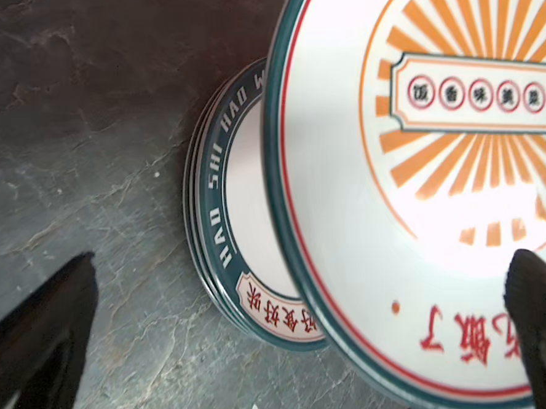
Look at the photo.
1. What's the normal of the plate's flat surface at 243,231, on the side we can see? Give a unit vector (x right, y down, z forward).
[0.59, -0.03, -0.81]
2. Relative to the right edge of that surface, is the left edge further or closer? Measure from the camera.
Closer.
